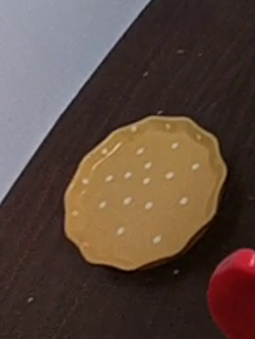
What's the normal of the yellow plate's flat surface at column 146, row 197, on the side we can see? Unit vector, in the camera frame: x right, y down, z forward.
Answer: [-0.46, -0.56, -0.69]
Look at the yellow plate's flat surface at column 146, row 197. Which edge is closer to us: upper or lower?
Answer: Lower
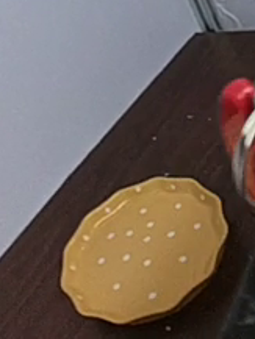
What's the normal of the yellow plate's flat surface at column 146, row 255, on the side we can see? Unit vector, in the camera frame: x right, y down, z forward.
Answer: [-0.45, -0.68, -0.58]
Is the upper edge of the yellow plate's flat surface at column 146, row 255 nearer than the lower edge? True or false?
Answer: False
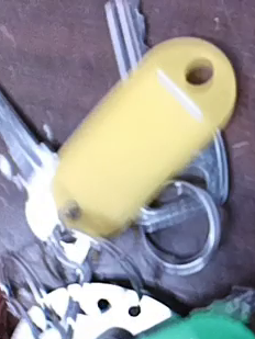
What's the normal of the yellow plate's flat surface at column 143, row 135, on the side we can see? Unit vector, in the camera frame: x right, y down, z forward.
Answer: [-0.39, -0.03, -0.92]
